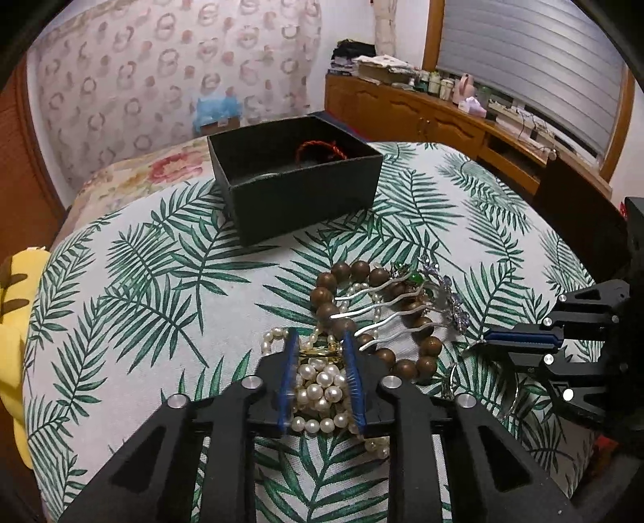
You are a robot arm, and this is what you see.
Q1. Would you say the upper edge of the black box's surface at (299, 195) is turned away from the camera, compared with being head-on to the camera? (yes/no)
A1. No.

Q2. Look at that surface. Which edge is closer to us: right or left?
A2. The left edge.

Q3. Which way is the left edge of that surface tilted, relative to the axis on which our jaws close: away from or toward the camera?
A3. Toward the camera.

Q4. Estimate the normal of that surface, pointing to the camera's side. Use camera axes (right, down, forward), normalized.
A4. (0.48, 0.69, -0.53)

